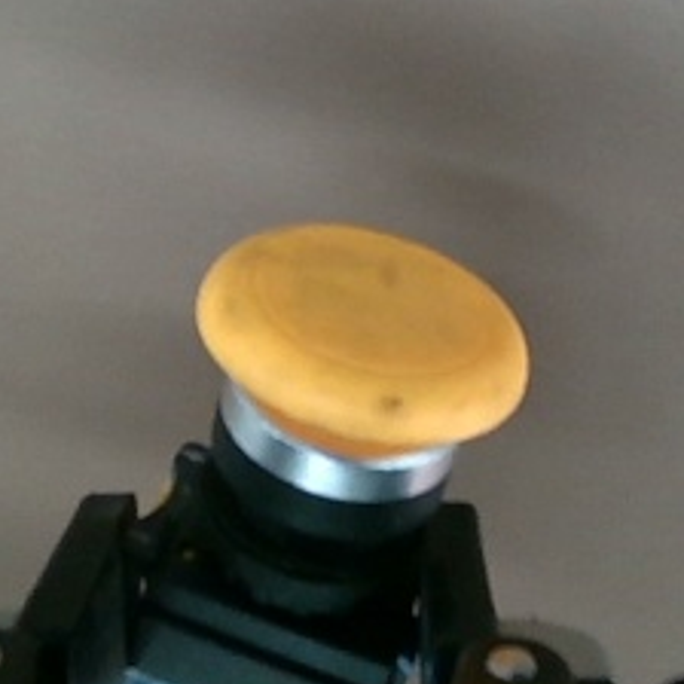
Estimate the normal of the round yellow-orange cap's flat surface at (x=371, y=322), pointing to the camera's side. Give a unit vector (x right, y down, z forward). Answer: (0.20, -0.76, -0.62)
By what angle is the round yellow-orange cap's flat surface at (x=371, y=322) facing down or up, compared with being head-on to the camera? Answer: 52° up
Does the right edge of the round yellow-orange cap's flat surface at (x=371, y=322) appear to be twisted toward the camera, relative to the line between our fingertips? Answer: no
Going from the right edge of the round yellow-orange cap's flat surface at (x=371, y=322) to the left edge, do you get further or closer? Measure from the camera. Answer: closer
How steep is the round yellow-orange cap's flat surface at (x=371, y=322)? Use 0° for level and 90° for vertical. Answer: 74°
